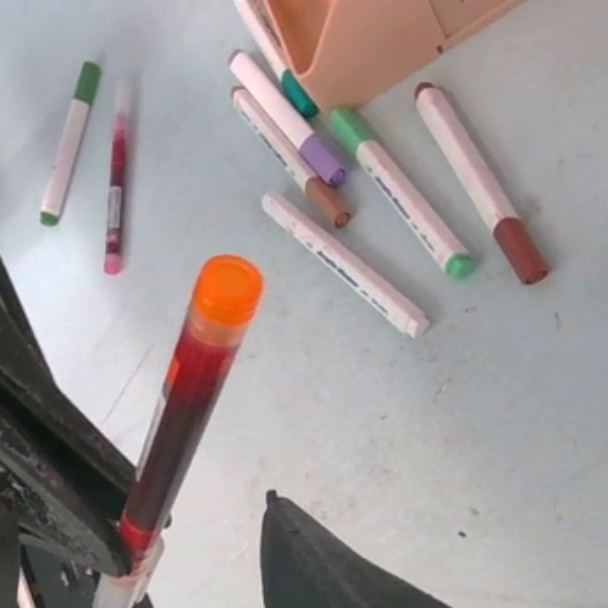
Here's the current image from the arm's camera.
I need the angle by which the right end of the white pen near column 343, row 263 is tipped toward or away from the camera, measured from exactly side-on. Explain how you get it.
Ends: right column 424, row 331; left column 264, row 195
Axis, left to right (right, down, forward): x=0.60, y=0.57, z=-0.56
Result: toward by 34°

